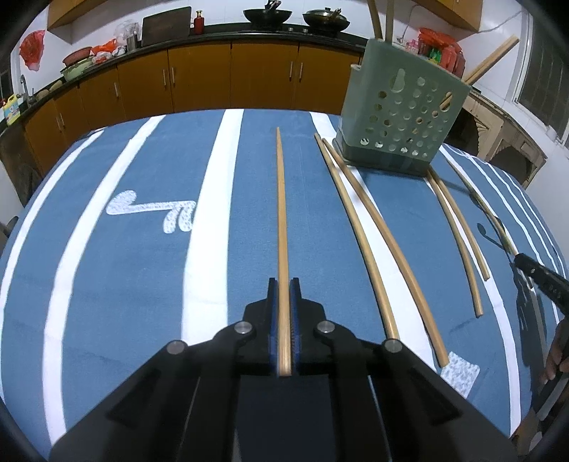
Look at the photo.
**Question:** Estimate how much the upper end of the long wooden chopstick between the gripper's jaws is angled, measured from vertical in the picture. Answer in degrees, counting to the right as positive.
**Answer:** -2

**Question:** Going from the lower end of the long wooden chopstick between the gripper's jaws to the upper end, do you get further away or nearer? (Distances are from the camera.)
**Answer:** further away

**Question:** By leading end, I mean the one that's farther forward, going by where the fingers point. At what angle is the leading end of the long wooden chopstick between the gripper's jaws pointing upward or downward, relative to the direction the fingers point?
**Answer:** up by 34 degrees

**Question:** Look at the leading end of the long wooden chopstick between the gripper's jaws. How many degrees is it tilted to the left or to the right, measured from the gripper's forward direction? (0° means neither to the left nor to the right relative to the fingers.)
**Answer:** left by 2 degrees

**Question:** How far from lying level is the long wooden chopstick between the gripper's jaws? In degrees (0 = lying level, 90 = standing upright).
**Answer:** 3 degrees

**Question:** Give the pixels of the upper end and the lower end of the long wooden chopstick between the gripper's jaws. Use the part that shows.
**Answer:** (279, 127) and (286, 375)

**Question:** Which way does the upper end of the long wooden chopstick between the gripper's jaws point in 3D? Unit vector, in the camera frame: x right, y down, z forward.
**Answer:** x=-0.03, y=-0.76, z=0.65

